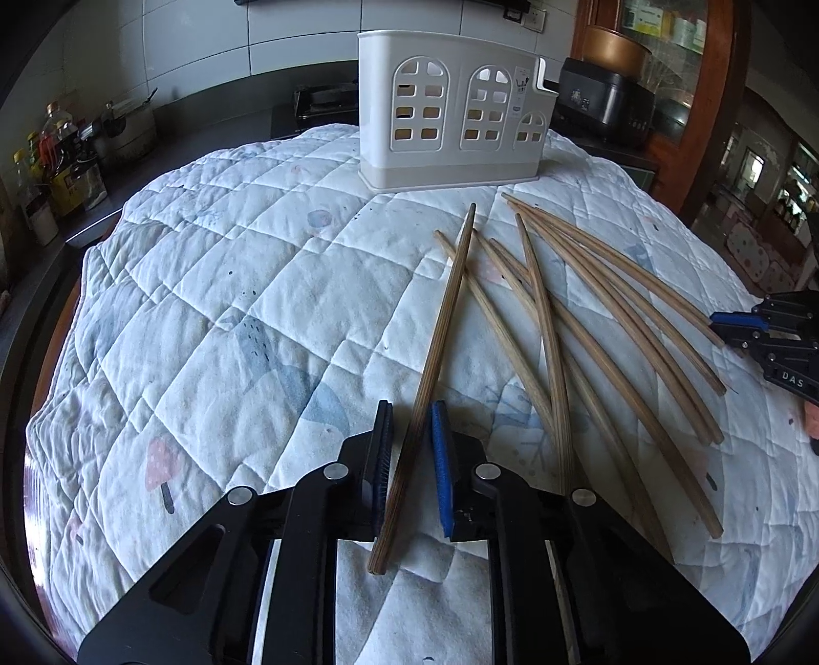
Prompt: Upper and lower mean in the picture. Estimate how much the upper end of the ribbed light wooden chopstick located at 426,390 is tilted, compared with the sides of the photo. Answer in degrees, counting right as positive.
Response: 15

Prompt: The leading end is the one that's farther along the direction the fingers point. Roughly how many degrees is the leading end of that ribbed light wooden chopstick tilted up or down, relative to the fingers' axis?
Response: up by 37 degrees

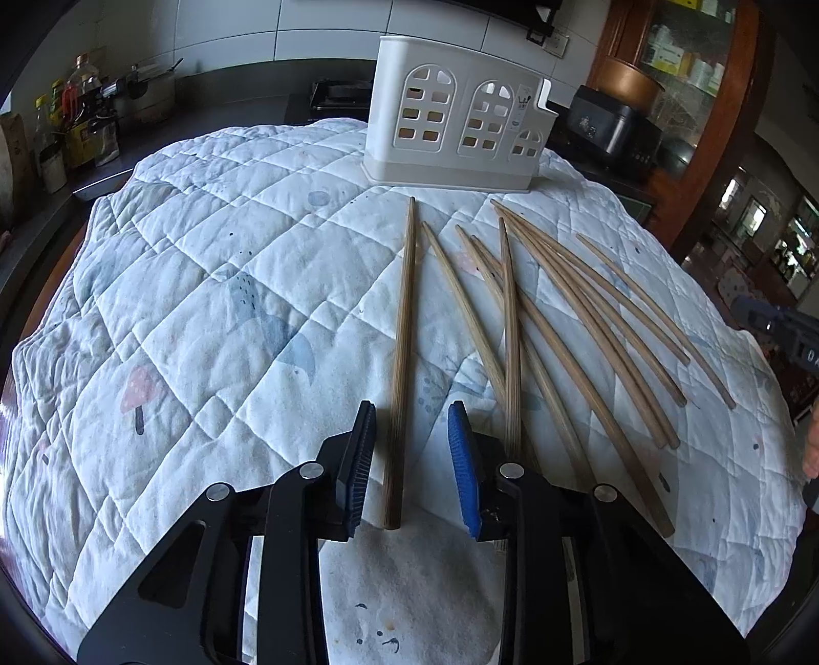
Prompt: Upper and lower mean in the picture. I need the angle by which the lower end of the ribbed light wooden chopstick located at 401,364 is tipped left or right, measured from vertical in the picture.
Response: left by 4 degrees

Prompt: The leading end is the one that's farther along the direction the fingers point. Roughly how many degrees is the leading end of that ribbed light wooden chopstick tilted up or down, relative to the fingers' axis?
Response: up by 36 degrees

